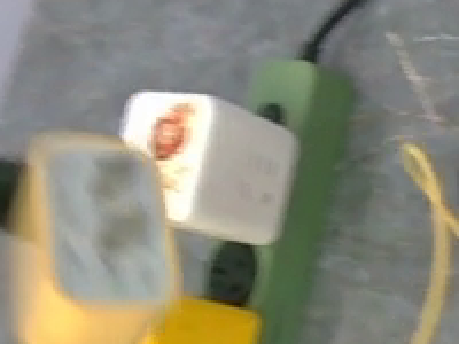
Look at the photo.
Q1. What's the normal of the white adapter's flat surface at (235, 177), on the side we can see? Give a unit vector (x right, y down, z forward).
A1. x=0.66, y=0.07, z=-0.75

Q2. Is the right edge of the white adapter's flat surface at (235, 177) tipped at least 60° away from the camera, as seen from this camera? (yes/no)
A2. no

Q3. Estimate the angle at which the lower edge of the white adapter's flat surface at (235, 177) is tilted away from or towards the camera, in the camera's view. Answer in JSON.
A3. {"direction": "away", "degrees": 6}

